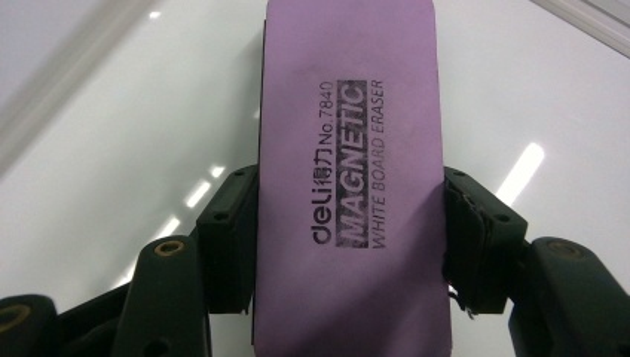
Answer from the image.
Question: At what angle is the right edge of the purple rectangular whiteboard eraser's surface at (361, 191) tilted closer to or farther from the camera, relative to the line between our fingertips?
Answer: 1 degree closer

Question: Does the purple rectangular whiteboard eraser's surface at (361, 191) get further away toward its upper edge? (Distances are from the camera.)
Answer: yes

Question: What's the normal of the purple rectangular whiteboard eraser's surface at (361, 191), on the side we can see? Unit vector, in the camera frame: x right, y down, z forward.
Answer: x=-0.01, y=-0.18, z=-0.98

